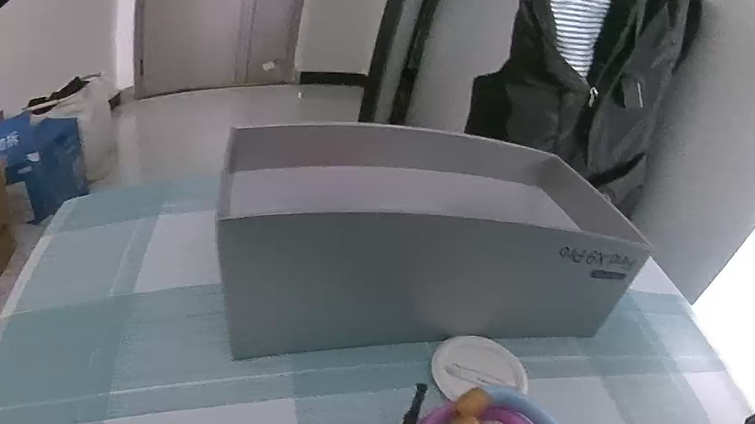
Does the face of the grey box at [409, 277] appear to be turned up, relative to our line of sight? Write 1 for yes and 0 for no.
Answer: 0
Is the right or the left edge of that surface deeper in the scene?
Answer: right
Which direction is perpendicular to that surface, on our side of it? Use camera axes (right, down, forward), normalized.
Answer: (0.22, 0.49, -0.84)
